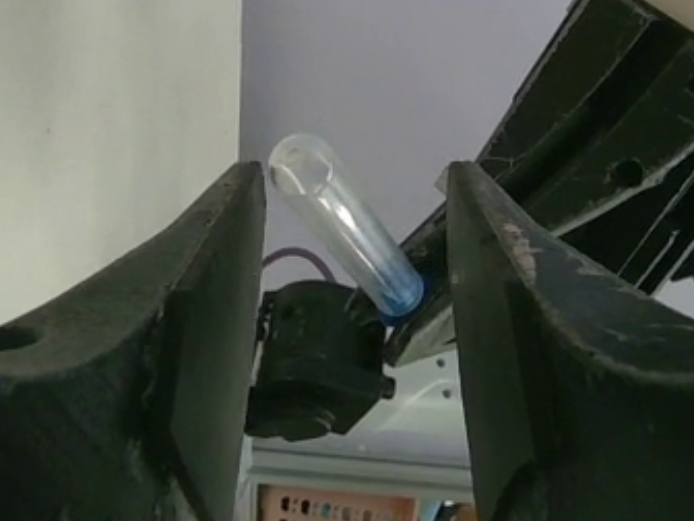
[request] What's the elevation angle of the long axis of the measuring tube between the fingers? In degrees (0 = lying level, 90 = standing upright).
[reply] 13°
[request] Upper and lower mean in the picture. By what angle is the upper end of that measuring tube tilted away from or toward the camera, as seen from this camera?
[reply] toward by 63°
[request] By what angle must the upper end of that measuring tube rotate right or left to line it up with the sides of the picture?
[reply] turn it right by 38°
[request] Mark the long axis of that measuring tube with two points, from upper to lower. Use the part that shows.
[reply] (283, 139) and (415, 307)
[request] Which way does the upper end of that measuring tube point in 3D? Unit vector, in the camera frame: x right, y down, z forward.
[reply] [-0.30, -0.34, -0.89]
